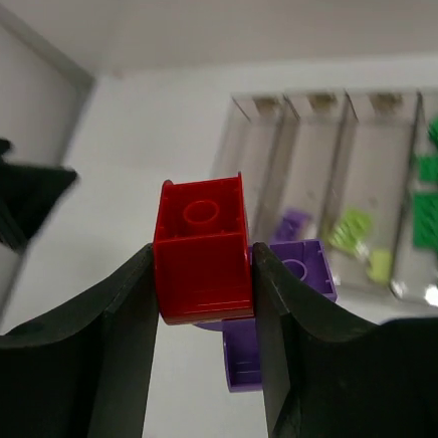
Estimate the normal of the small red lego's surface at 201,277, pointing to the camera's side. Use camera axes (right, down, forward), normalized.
(-0.04, 0.19, -0.98)
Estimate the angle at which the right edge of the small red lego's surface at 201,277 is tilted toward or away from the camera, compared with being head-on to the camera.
Toward by 5 deg.
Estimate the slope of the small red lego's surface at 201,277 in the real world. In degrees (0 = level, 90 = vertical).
38 deg.
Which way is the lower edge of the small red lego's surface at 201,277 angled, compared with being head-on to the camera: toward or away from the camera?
Away.
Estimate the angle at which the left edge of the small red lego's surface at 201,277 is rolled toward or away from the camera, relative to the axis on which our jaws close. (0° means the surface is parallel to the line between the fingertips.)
Away by 1 deg.
